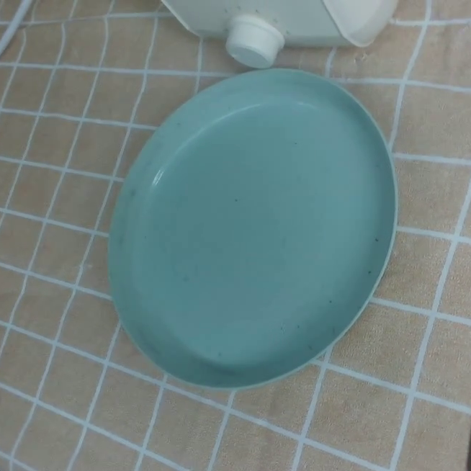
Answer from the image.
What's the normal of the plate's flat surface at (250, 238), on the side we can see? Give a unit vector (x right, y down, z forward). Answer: x=-0.52, y=-0.25, z=-0.82
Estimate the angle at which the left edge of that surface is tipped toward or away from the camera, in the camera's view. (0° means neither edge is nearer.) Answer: 31° away
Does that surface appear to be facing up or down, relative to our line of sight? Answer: Up
